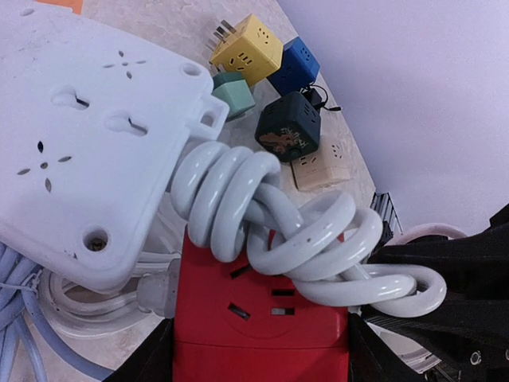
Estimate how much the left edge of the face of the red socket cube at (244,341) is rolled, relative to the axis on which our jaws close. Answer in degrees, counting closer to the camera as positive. -1
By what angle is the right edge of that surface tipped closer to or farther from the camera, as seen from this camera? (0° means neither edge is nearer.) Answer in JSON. {"direction": "closer", "degrees": 4}
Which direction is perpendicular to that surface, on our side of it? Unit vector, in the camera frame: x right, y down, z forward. (-0.03, -0.40, -0.92)
